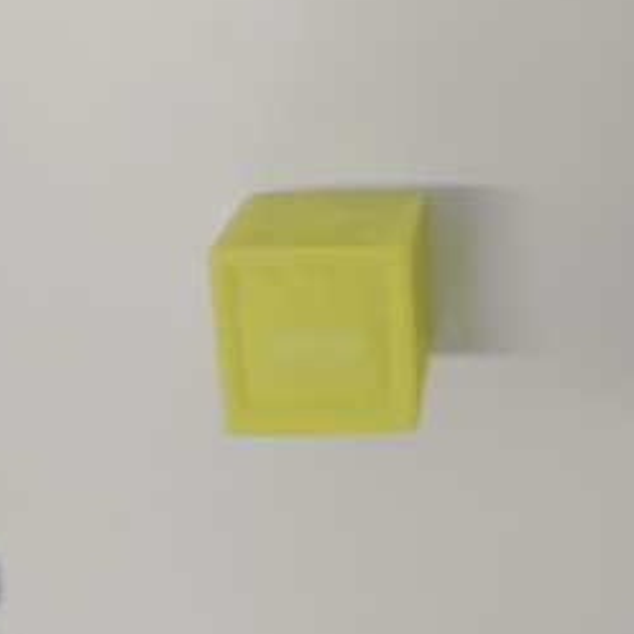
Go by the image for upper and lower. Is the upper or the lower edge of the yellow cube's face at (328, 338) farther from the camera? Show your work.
Normal (right, down, forward): [-0.15, 0.31, -0.94]
Result: The lower edge.
